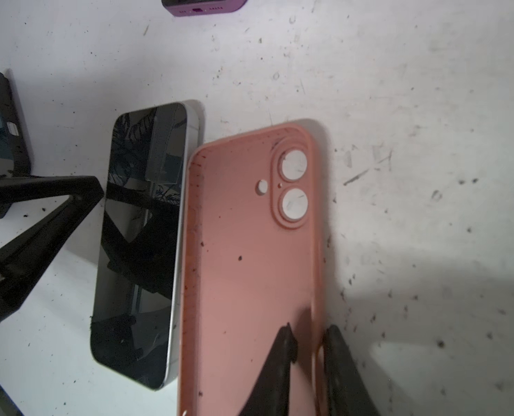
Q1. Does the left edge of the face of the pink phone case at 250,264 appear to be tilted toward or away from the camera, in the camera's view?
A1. Away from the camera.

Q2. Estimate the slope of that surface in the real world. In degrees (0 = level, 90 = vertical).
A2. 1°.

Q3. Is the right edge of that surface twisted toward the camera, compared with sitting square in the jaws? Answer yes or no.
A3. Yes.

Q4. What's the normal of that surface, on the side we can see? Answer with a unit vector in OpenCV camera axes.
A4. (-0.56, -0.08, -0.82)

